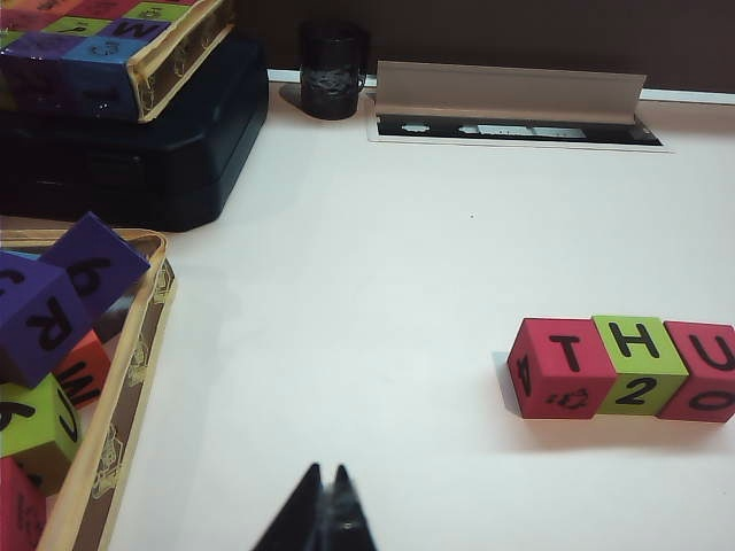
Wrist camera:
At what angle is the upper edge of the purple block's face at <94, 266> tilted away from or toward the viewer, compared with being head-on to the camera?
7° toward
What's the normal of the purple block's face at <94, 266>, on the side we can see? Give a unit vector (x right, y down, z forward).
x=0.48, y=0.14, z=-0.87
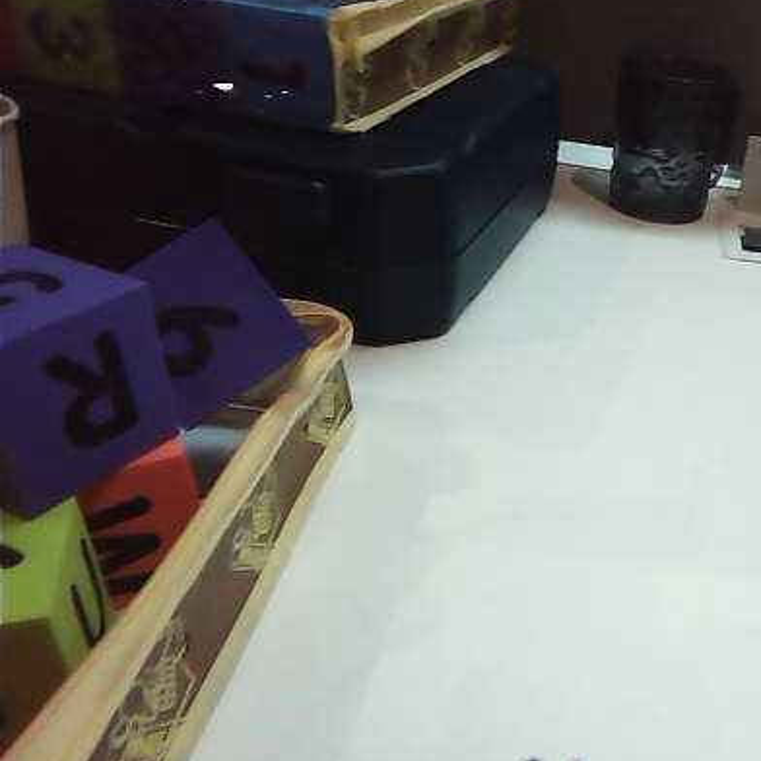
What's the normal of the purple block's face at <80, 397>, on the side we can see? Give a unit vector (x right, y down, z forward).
x=0.79, y=0.25, z=-0.55
